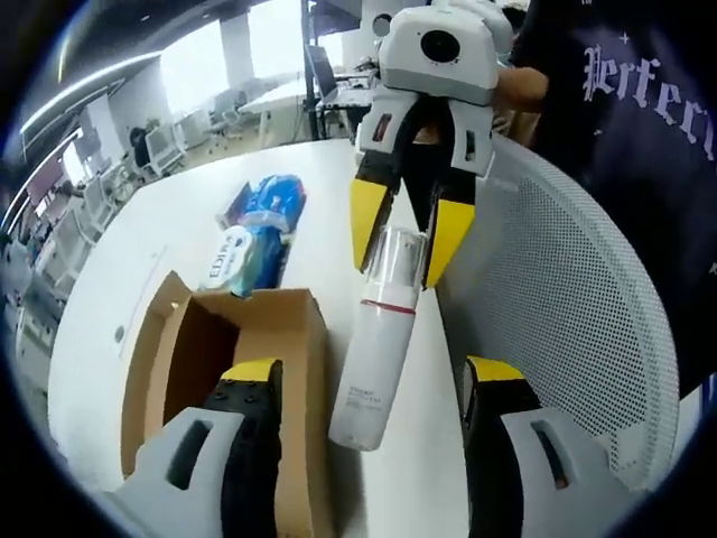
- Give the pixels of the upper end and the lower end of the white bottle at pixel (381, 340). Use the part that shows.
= (404, 228) and (354, 450)
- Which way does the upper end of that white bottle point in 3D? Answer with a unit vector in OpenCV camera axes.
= x=0.22, y=-0.95, z=0.20
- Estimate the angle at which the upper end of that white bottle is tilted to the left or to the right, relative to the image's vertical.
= Right by 13°.
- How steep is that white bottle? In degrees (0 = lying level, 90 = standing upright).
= 25°.
